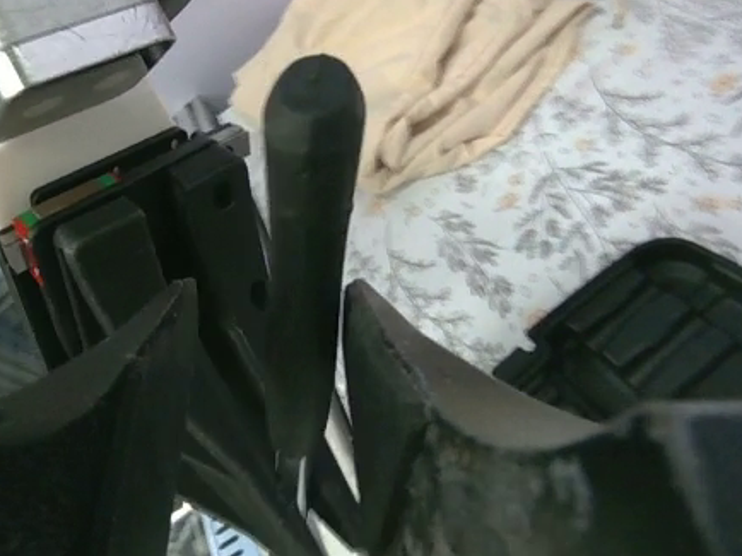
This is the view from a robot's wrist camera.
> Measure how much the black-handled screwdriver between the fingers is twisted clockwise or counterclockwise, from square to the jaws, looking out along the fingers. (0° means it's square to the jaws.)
1° clockwise
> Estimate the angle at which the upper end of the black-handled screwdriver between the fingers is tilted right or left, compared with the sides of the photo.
4° right
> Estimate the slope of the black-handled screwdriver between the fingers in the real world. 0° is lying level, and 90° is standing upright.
54°
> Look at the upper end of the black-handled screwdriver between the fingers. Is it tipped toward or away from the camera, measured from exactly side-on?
toward the camera
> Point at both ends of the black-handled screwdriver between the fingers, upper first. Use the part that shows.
<321, 55> and <293, 463>
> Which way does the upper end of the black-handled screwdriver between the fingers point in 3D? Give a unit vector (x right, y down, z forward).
[0.11, -0.67, -0.74]
